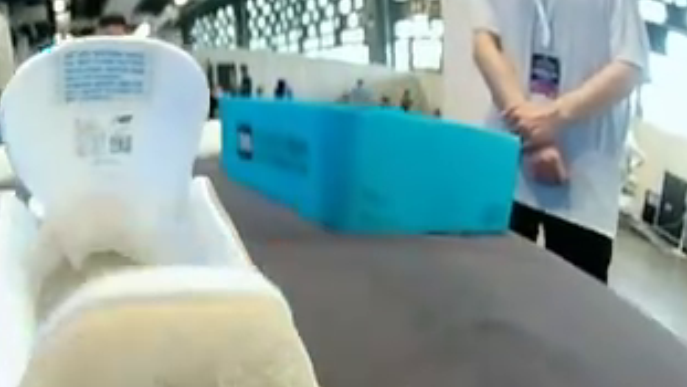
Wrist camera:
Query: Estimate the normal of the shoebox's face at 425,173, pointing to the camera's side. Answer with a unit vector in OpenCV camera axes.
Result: (0.55, 0.24, -0.80)
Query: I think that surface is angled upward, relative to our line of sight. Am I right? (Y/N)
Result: N
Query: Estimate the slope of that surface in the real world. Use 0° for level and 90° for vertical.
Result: 89 degrees.
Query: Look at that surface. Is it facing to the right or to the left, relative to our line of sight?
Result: To the right.
